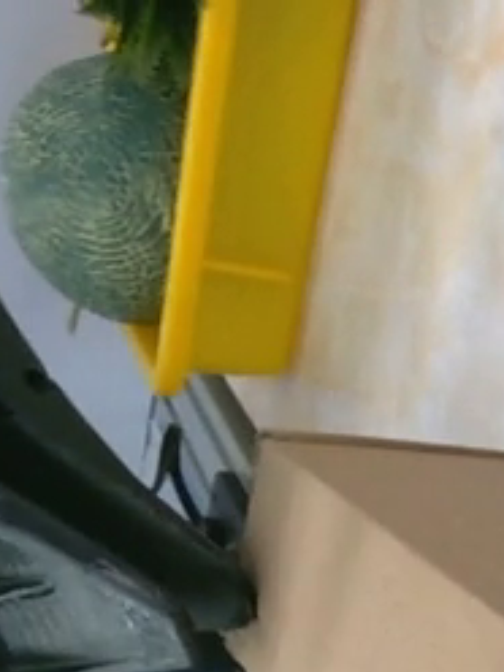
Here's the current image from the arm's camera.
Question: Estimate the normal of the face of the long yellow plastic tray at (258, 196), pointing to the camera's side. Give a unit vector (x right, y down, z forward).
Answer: x=0.40, y=0.30, z=-0.87

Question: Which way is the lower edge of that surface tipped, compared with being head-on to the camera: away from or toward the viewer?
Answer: Away from the viewer

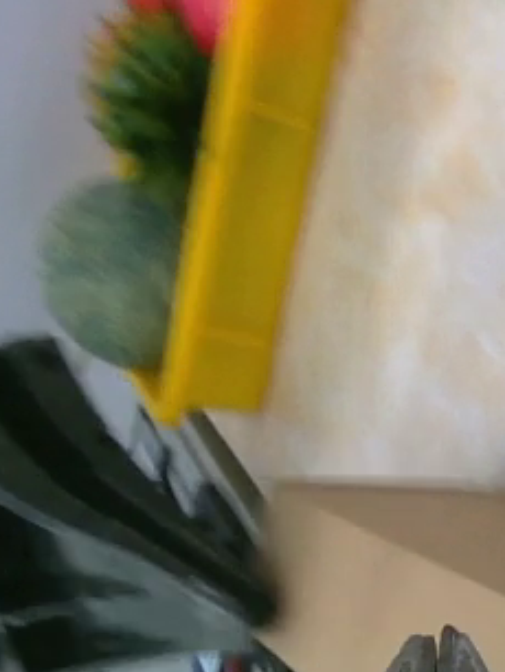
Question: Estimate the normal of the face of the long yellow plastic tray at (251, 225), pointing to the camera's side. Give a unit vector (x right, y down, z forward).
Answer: x=0.48, y=0.28, z=-0.83

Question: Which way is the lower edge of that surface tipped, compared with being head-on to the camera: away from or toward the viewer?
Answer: Away from the viewer

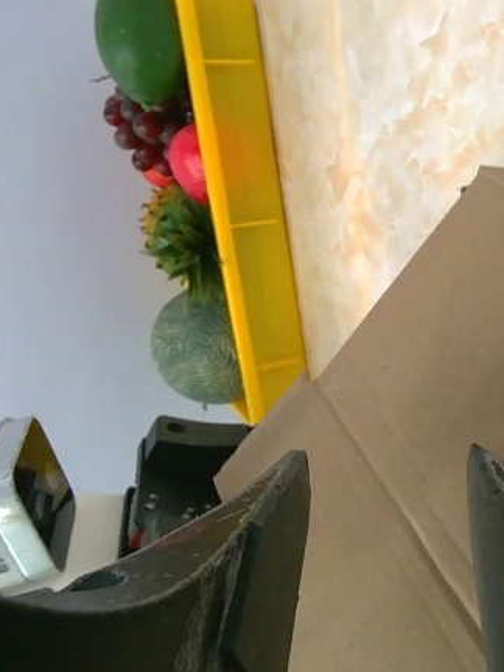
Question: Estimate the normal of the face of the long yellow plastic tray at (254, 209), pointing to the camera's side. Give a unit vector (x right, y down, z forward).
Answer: x=0.43, y=0.13, z=-0.89

